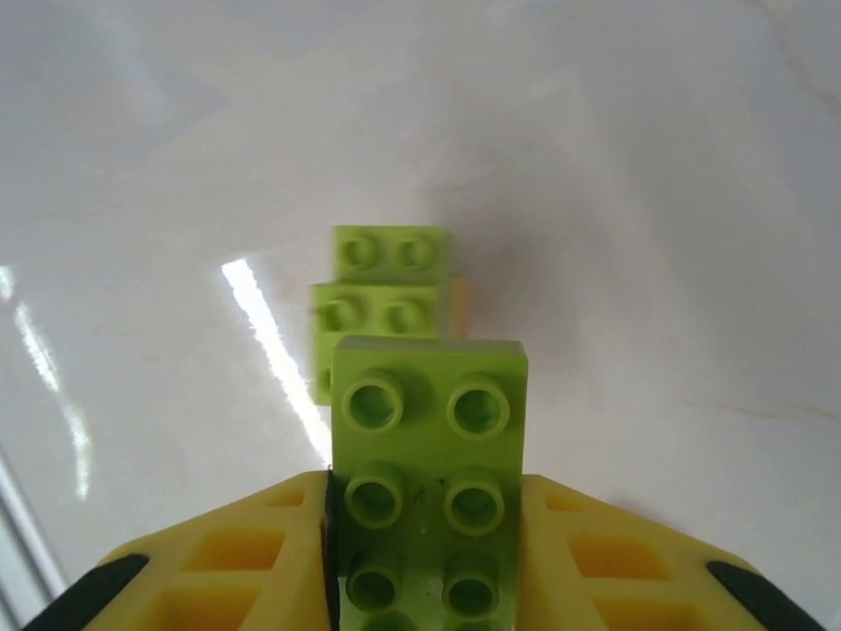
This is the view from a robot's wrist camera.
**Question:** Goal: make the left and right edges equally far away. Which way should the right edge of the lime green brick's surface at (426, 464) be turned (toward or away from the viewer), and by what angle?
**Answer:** Turn it away from the viewer by 4 degrees.

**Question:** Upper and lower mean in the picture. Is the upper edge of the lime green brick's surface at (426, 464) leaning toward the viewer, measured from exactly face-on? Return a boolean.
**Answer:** True

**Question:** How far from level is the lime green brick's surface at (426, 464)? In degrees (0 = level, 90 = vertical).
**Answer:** 6 degrees.

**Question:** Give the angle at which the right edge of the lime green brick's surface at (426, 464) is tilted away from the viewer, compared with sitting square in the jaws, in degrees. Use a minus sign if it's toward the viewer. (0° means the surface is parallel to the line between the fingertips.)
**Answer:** -4

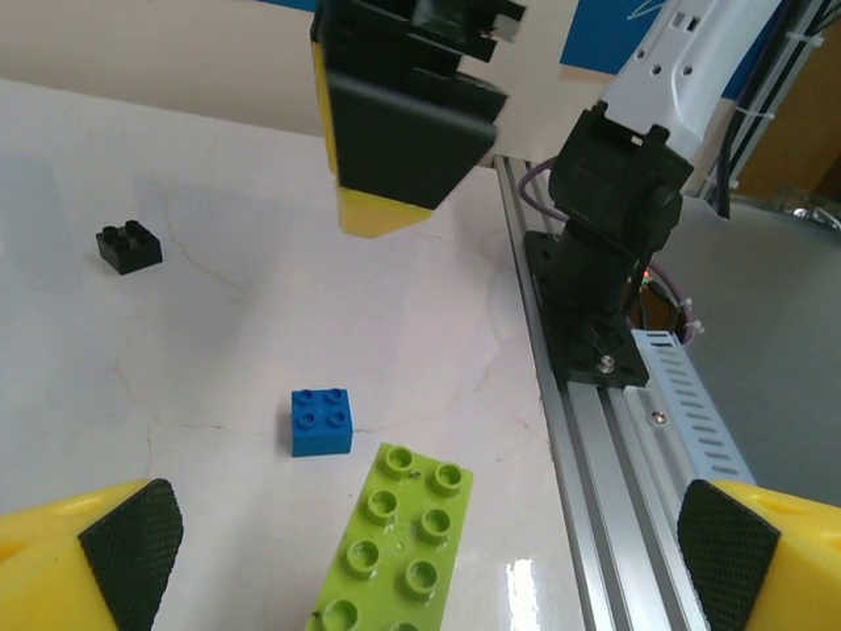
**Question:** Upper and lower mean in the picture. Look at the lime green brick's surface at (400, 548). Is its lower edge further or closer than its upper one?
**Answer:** Closer.

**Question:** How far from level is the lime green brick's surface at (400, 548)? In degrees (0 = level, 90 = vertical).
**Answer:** 1 degree.

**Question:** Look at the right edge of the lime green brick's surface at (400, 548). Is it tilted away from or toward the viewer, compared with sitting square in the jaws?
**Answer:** Away.

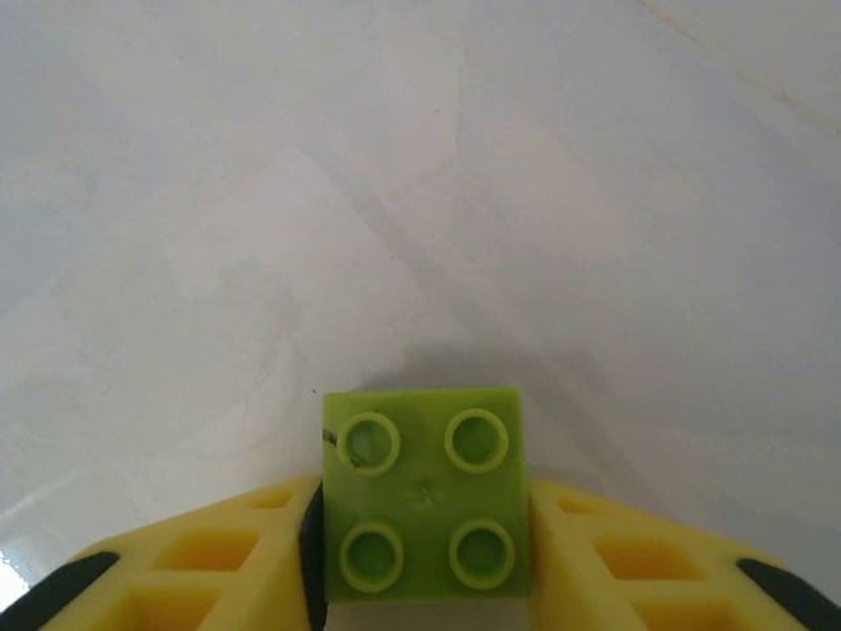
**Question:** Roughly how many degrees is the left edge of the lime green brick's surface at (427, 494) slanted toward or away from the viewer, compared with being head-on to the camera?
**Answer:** 0 degrees.

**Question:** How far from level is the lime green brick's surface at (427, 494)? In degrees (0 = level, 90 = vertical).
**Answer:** 0 degrees.

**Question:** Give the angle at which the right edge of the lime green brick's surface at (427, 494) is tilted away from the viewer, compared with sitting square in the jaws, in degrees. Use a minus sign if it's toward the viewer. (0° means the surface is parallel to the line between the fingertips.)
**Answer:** -1

